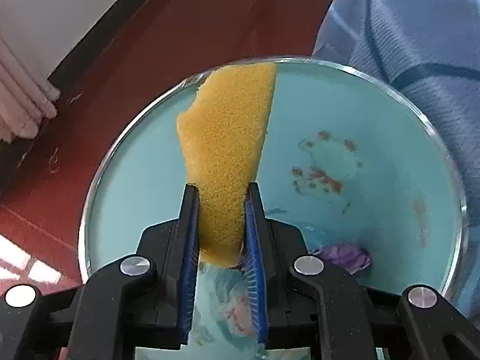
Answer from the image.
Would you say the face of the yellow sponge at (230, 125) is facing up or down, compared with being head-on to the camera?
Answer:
Up
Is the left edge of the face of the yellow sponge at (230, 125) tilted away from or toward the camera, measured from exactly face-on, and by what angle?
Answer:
Toward by 2°
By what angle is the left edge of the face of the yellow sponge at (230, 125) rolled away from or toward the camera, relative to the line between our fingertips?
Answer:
Away by 1°
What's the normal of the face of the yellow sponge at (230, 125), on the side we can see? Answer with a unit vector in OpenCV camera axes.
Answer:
(0.04, -0.52, -0.85)
